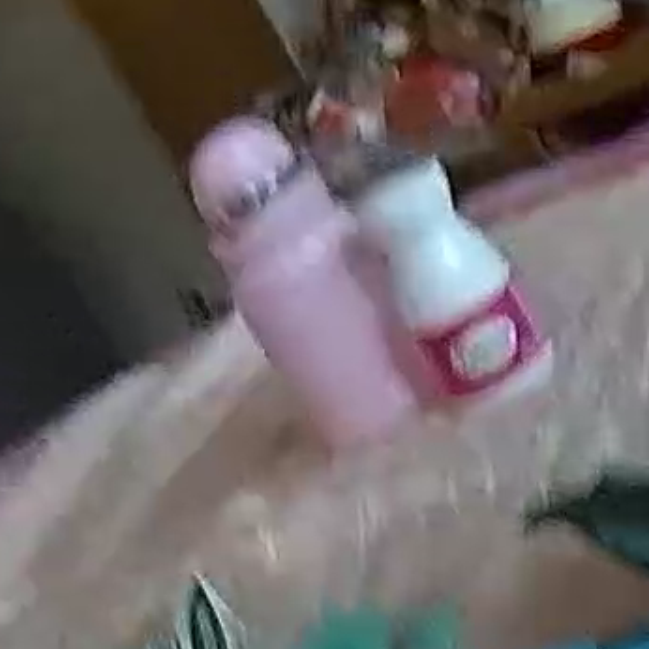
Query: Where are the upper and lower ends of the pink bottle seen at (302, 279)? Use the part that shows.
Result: (223, 124) and (386, 435)
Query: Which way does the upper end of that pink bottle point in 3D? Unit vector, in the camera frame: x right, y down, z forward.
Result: x=-0.49, y=-0.86, z=-0.15
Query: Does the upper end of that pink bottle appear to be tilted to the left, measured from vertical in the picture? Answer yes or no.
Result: Yes.
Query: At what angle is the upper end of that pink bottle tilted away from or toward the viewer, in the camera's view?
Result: 6 degrees toward.
